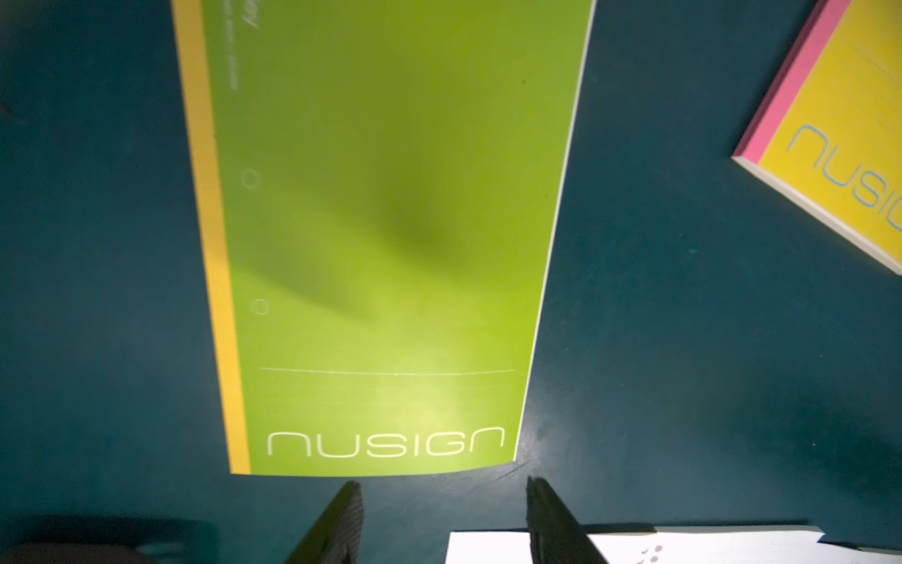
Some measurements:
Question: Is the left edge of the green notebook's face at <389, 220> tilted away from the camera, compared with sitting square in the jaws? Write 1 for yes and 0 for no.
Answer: 0

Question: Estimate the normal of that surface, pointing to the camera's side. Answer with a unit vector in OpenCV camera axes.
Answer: (0.16, 0.27, -0.95)

